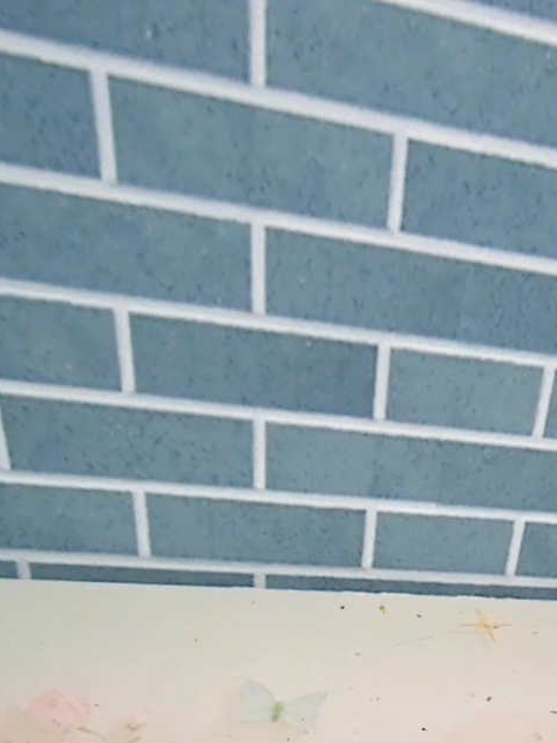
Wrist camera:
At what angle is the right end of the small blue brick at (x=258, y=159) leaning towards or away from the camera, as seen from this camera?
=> 1° away.
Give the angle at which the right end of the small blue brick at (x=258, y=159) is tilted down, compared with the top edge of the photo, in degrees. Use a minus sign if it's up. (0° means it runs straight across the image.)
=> 11
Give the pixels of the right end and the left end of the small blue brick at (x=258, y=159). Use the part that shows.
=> (x=389, y=185) and (x=113, y=131)
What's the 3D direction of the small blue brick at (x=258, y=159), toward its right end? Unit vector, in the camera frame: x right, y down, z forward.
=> x=1.00, y=0.05, z=0.04
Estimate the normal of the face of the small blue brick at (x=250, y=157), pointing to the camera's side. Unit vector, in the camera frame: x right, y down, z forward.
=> x=0.03, y=0.24, z=-0.97
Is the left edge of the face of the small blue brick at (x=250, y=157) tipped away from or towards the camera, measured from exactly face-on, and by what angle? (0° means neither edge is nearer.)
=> 1° towards.
